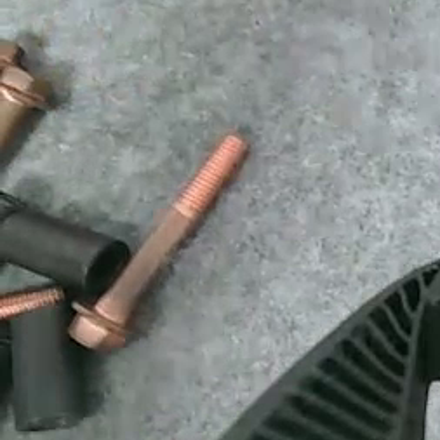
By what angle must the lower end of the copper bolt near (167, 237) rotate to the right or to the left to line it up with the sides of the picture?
turn it right by 37°
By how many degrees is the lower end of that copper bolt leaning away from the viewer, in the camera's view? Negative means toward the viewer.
-1
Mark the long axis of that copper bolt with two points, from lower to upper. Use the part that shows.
(86, 346) and (241, 138)
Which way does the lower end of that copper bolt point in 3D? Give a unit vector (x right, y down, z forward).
[-0.54, 0.84, -0.06]
